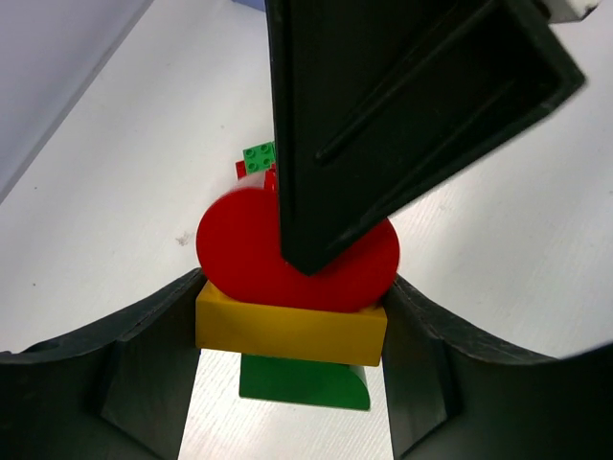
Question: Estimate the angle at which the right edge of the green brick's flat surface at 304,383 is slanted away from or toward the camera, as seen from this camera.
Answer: 3° toward

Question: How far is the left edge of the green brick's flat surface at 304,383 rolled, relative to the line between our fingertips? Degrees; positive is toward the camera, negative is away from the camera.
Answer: -3

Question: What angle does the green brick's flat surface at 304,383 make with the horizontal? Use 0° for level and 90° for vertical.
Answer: 17°

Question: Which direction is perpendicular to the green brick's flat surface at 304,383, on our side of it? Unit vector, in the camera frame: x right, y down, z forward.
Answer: x=-0.05, y=-0.01, z=-1.00

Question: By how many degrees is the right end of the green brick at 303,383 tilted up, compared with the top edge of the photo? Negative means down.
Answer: -6

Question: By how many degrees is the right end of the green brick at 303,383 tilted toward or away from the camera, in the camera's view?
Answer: 1° toward

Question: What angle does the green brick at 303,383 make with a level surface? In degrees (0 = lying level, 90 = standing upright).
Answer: 10°

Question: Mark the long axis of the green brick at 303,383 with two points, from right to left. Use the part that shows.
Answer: 370,390 and 238,376

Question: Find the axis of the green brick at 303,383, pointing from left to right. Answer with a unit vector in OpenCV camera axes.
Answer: x=1.00, y=0.09, z=-0.05

